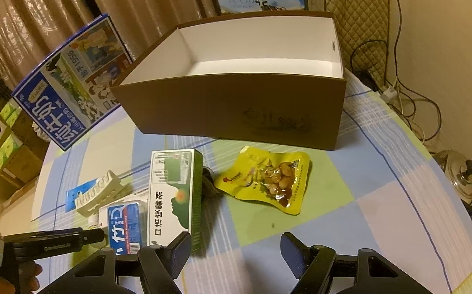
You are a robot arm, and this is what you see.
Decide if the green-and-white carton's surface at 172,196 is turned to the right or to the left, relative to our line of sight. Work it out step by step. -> Normal (right, down, forward): x=-0.16, y=-0.27, z=-0.95
Result: to the left
